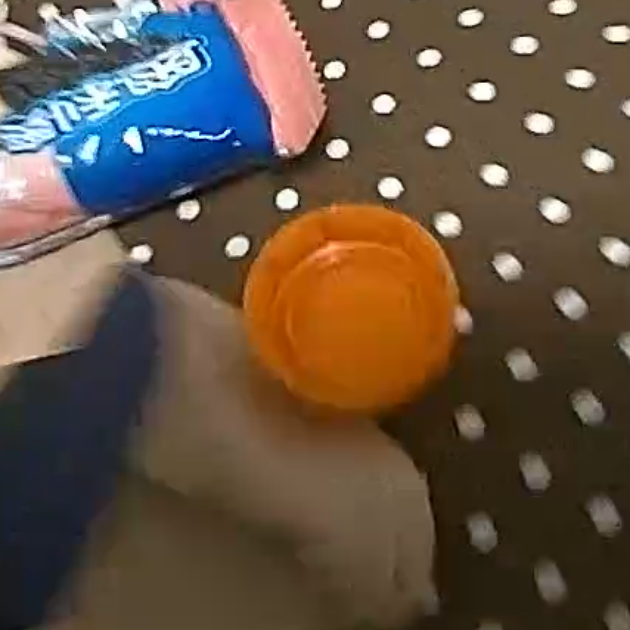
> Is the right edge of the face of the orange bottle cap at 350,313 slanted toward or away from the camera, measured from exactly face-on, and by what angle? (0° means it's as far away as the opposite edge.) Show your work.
Normal (right, down, forward): [-0.12, -0.32, -0.94]
Result: 5 deg toward
